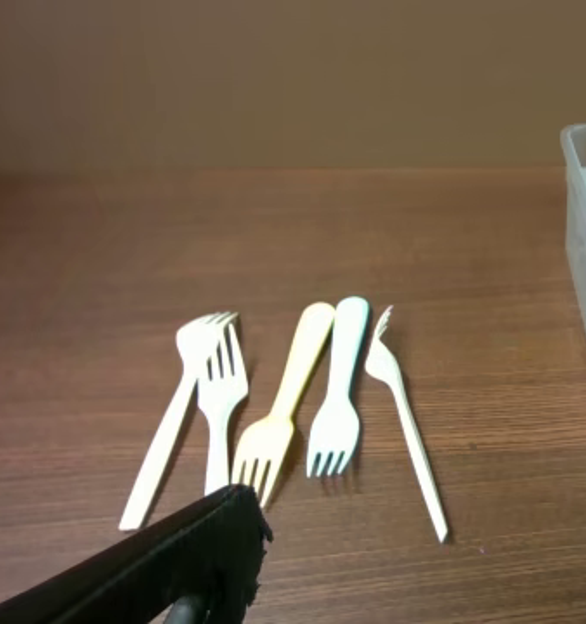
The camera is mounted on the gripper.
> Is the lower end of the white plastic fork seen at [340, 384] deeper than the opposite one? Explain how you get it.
Ends: lower [328, 476]; upper [352, 296]
Axis, upper to lower (right, down, forward): x=-0.15, y=0.61, z=-0.78
Result: No.
